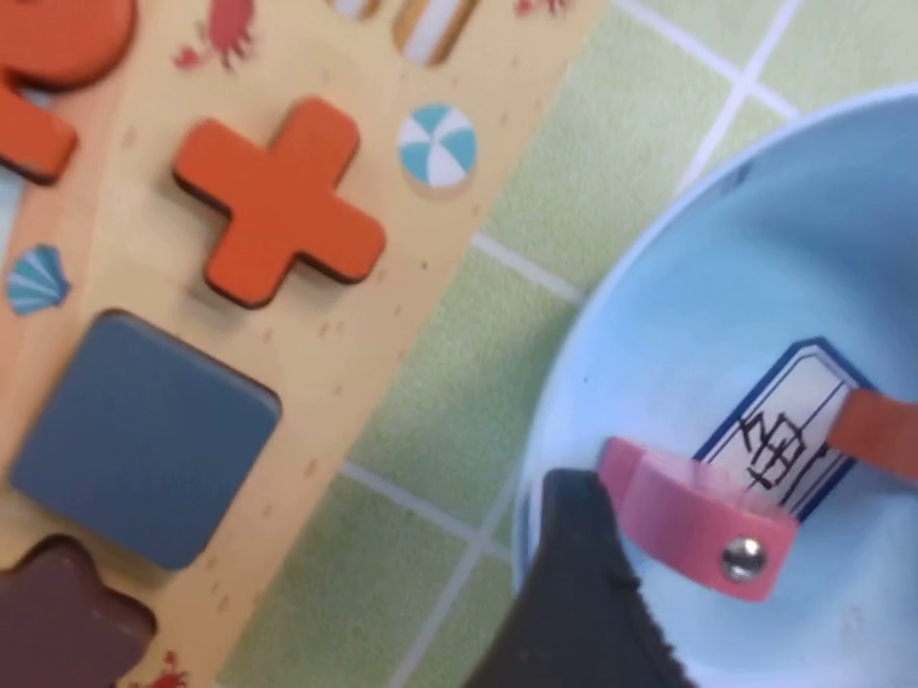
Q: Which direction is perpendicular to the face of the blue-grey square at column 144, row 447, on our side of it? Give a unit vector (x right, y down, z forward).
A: x=0.10, y=0.07, z=-0.99
